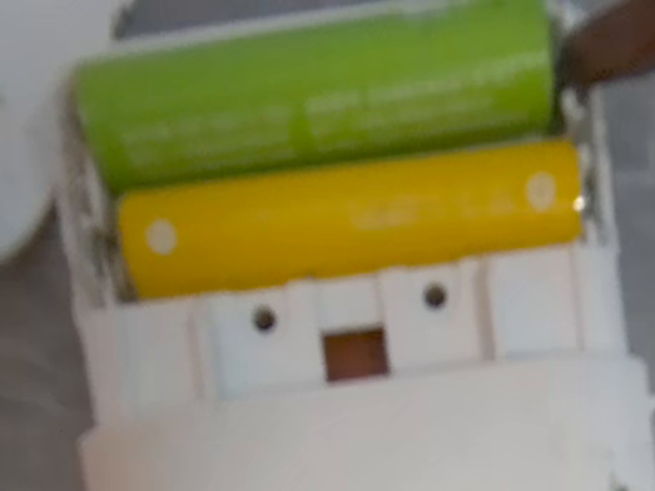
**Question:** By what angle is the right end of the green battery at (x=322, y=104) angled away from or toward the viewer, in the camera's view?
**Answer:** toward by 6 degrees

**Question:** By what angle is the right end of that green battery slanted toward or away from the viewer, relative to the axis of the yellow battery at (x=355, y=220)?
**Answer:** toward by 3 degrees

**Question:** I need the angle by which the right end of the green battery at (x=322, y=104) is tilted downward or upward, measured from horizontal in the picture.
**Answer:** up by 4 degrees

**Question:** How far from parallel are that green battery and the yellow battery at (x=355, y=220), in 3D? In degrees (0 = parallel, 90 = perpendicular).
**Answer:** 4 degrees

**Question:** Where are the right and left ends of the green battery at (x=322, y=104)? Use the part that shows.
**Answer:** (x=554, y=90) and (x=78, y=119)

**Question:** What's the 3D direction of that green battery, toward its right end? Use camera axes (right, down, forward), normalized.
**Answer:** x=0.99, y=-0.09, z=-0.11

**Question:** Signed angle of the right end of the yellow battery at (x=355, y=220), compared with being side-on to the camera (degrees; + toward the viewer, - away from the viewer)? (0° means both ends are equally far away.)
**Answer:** 3

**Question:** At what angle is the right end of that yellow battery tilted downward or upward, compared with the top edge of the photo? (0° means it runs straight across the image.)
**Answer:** up by 8 degrees

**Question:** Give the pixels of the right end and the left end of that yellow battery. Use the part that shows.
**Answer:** (x=581, y=188) and (x=122, y=254)

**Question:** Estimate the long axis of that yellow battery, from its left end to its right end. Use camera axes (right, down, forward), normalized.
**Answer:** x=0.98, y=-0.16, z=-0.07

